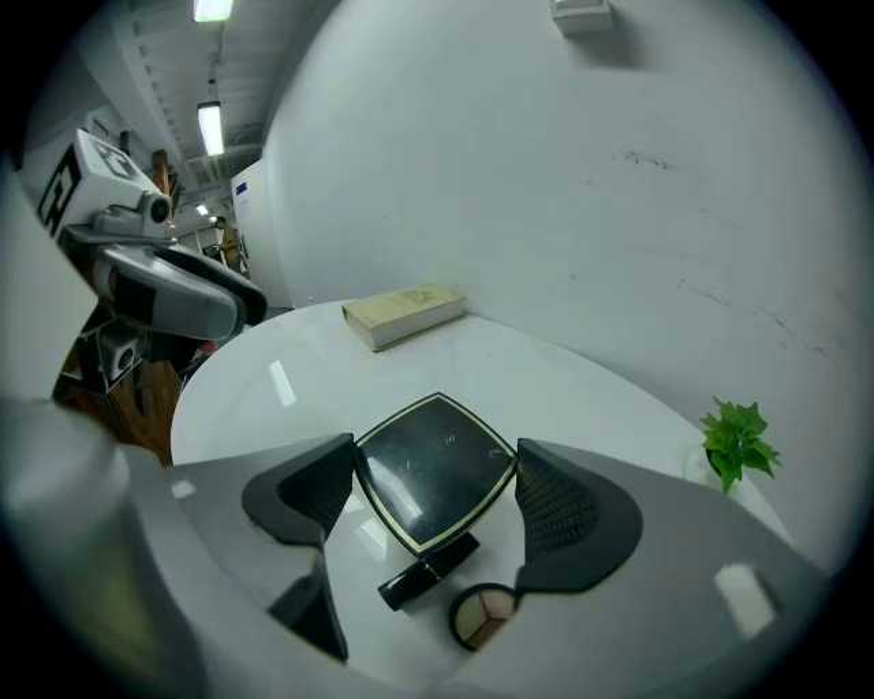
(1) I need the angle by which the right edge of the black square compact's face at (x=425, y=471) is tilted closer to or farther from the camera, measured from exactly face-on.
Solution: Closer to the camera by 2 degrees
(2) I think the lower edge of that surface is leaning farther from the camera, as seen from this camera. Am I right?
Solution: No
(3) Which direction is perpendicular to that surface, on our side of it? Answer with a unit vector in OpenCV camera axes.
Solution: (0.01, -0.73, -0.68)
